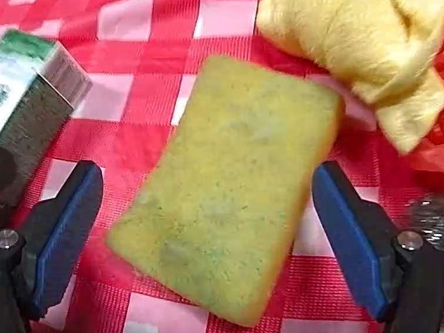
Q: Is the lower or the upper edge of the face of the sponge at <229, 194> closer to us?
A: lower
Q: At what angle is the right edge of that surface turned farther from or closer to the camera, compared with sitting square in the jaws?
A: closer by 14 degrees
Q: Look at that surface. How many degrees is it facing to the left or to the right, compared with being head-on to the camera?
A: left by 11 degrees
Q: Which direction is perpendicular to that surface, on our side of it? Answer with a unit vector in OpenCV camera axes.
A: [-0.20, -0.33, -0.92]
